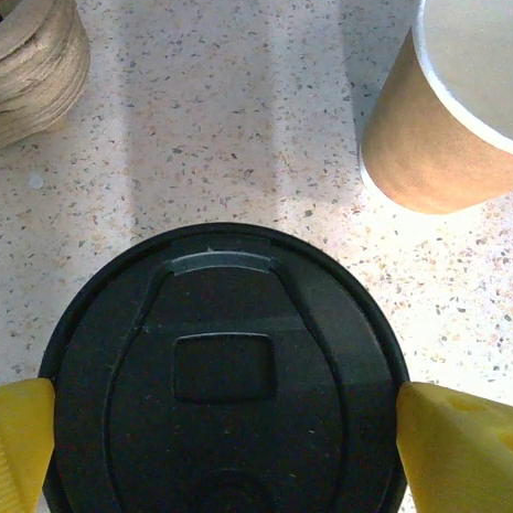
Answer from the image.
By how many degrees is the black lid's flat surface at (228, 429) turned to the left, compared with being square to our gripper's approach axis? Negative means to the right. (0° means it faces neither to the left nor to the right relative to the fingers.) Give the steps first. Normal (right, down, forward): x=0.09, y=-0.26, z=-0.96
Fingers: x=-0.06, y=-0.47, z=0.88
Result: -2
